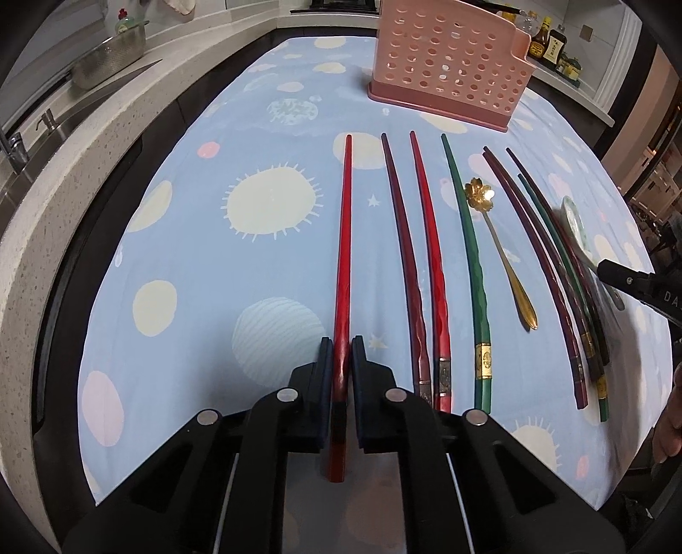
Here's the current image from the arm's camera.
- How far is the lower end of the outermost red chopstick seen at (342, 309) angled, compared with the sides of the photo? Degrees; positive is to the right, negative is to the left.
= -2
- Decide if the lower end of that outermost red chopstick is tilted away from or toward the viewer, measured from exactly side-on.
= Toward the viewer
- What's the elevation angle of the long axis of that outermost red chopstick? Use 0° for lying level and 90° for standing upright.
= 1 degree
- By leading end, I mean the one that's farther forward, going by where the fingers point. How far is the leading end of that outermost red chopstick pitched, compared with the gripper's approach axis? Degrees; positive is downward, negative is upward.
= -47
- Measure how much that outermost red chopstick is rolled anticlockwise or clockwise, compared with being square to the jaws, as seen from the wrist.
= 3 degrees clockwise
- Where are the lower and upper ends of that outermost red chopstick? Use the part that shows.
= (336, 482) and (349, 134)
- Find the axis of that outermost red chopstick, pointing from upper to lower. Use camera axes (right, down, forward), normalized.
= [-0.04, 0.89, -0.46]
